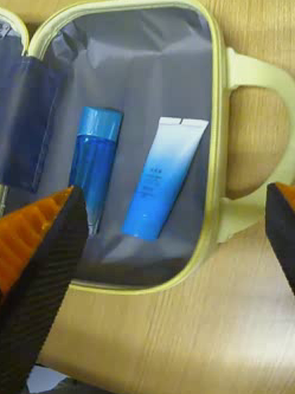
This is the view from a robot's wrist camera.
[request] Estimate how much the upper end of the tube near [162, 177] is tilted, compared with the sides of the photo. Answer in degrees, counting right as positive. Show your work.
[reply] Ends: upper [186, 115]; lower [136, 239]
Result: 22
